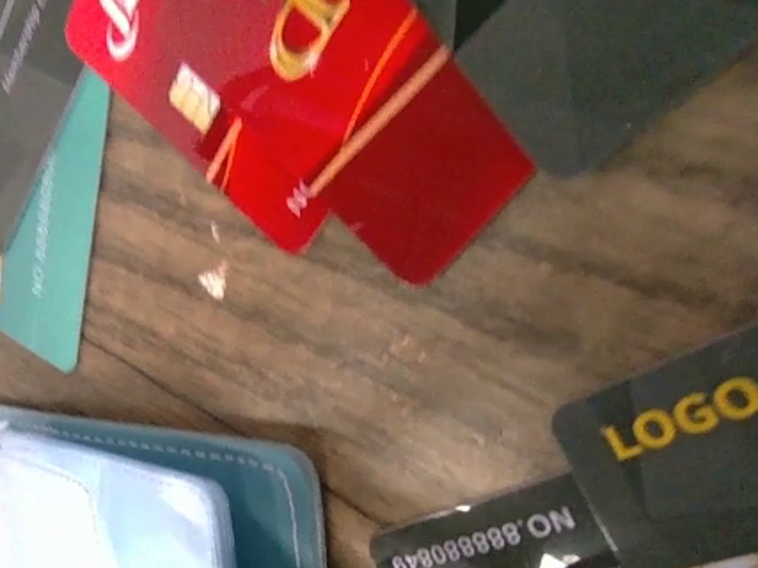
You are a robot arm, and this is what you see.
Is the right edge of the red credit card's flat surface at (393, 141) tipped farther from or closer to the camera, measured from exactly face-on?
closer to the camera
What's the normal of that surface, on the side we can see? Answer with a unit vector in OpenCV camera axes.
x=-0.42, y=0.16, z=-0.89
